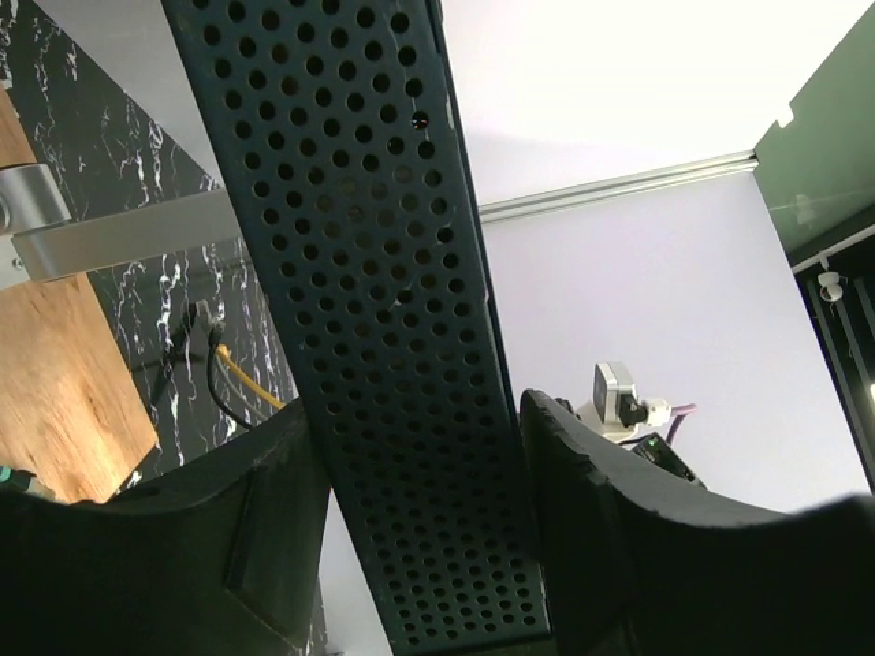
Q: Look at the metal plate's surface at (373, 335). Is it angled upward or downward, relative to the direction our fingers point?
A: upward
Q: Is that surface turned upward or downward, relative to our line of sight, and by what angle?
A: 22° downward
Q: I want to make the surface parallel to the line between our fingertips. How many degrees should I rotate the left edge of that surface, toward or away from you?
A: 0°
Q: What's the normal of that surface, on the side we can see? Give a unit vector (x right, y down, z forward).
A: x=0.00, y=0.37, z=-0.93
